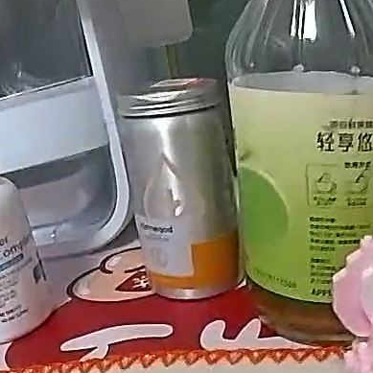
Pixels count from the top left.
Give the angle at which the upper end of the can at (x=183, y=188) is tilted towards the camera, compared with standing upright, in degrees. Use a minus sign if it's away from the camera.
-3
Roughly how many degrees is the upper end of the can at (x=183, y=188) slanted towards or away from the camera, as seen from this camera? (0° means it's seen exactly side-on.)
17° towards
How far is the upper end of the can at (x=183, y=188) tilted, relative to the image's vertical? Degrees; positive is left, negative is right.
7
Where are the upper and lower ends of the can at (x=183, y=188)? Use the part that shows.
(x=169, y=80) and (x=195, y=299)
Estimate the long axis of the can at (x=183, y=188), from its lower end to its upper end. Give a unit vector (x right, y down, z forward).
x=-0.10, y=-0.96, z=-0.28
